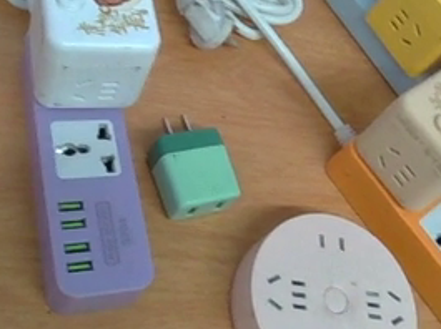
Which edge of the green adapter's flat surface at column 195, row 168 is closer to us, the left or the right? Left.
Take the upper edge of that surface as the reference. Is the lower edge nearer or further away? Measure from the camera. Nearer.
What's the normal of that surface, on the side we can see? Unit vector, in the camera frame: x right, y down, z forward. [0.37, -0.41, -0.84]
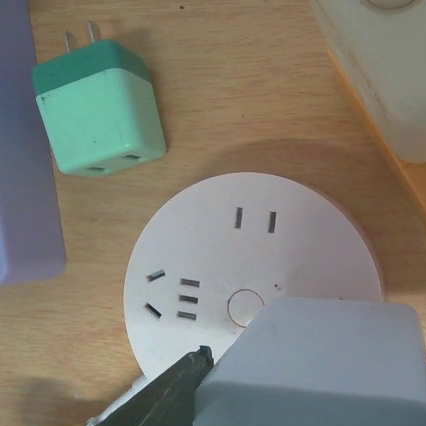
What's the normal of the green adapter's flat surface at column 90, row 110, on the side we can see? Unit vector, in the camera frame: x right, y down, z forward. [-0.39, 0.01, -0.92]
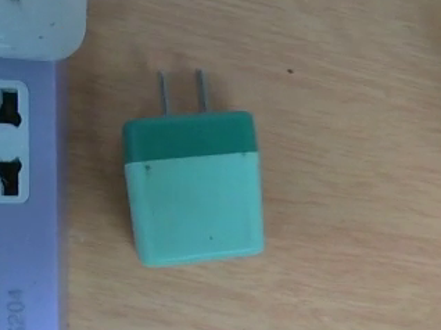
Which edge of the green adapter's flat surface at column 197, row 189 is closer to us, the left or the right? Left.
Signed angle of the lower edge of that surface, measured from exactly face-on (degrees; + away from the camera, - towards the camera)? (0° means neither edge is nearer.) -3
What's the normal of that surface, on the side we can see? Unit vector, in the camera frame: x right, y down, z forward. [0.18, -0.10, -0.98]
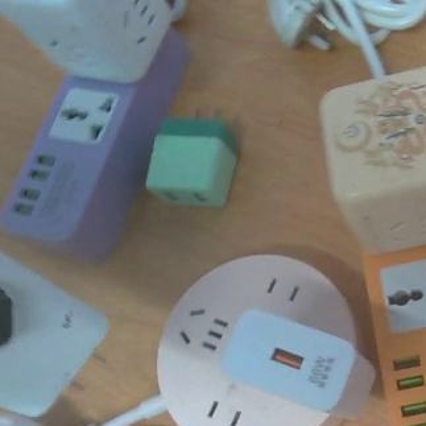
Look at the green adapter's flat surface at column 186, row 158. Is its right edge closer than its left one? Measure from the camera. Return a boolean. True
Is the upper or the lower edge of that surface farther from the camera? Upper.
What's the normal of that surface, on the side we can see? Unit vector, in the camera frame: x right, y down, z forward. [-0.41, -0.41, -0.82]
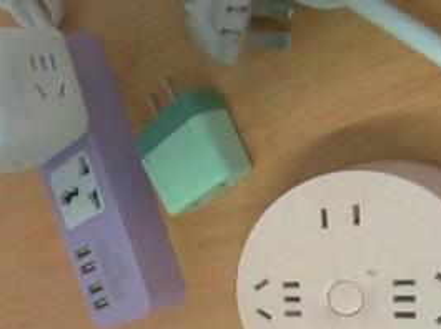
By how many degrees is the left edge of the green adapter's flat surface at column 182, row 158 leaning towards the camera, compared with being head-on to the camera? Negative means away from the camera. -37
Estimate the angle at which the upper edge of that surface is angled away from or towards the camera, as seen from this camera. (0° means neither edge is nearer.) Towards by 7 degrees.
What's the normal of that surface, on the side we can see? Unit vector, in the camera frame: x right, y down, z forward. [-0.56, 0.11, -0.82]
